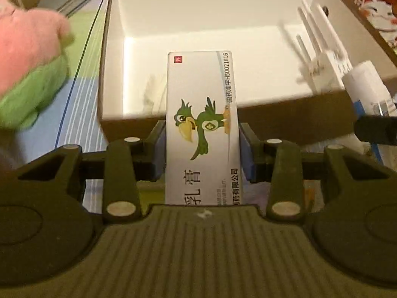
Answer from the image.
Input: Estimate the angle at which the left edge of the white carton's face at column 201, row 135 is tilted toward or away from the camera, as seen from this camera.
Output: Toward by 1 degree.
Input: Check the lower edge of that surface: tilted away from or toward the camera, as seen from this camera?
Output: Toward.
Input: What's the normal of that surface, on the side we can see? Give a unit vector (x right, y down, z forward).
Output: [0.01, -0.21, -0.98]
